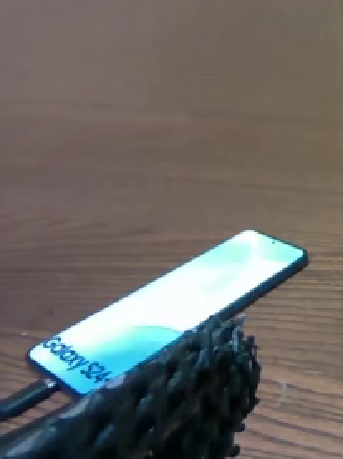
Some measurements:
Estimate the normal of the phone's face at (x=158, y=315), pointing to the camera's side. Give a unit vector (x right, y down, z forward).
(-0.27, -0.85, -0.46)
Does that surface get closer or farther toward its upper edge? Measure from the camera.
farther
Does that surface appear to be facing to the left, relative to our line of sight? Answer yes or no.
yes
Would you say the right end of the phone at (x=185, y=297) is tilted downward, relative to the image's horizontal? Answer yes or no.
no
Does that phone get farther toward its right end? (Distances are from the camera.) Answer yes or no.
yes
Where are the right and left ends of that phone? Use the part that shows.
(x=294, y=234) and (x=42, y=379)
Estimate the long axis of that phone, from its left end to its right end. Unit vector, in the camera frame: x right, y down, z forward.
(0.84, -0.44, 0.31)
